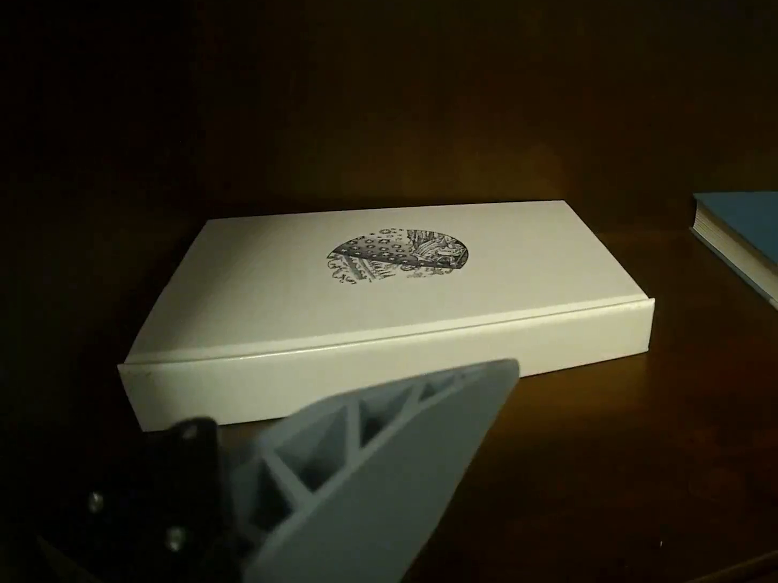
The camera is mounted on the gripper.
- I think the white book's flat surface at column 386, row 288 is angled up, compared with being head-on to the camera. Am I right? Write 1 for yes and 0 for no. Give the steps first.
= Normal (right, down, forward): (-0.10, -0.87, -0.49)
Result: 1
